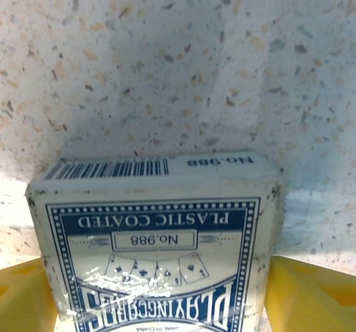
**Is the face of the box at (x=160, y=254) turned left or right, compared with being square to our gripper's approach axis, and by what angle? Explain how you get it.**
Normal (right, down, forward): [0.08, 0.36, -0.93]
Fingers: [-0.06, -0.43, 0.90]
Result: 1 degree right

